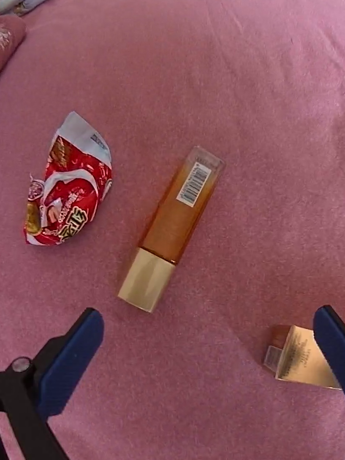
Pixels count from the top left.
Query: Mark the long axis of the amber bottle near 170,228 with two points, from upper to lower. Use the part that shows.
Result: 208,151 and 134,306
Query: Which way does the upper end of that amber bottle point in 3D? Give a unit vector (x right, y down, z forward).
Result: x=0.42, y=-0.89, z=0.17
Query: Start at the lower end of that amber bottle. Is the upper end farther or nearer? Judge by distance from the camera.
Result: Farther
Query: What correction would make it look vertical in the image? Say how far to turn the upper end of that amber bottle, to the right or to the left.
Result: Turn it 26° to the left
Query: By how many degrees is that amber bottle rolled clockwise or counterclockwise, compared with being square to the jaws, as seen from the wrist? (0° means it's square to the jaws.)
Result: 26° clockwise
